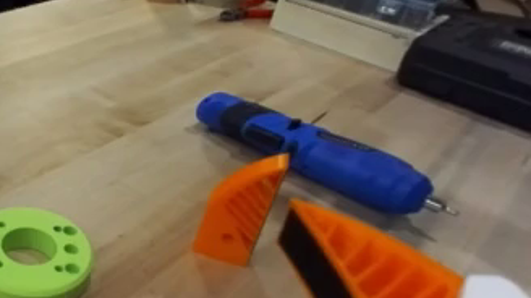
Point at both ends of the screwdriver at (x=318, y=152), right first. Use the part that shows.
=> (x=456, y=213) and (x=201, y=100)
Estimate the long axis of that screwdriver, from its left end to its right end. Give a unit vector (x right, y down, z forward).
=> [0.84, 0.44, -0.31]
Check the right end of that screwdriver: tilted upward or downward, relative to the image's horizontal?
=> downward
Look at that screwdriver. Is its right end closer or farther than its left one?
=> closer
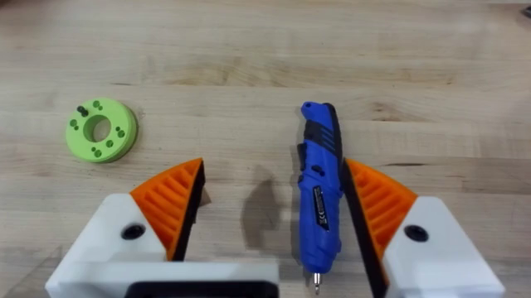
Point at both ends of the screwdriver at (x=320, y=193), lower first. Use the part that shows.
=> (x=318, y=294) and (x=322, y=102)
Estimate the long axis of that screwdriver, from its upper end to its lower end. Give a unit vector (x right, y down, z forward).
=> [-0.07, 0.97, -0.24]
